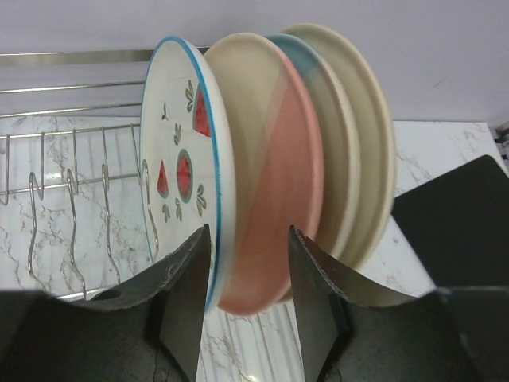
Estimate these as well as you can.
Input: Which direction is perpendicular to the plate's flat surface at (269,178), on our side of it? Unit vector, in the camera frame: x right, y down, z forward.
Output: [-0.83, 0.02, -0.56]
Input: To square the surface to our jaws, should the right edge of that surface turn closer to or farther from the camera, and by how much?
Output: Turn it 57° farther from the camera
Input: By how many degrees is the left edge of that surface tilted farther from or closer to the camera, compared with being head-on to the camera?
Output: 53° farther from the camera
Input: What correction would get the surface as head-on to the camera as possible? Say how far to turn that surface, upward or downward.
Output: 0°
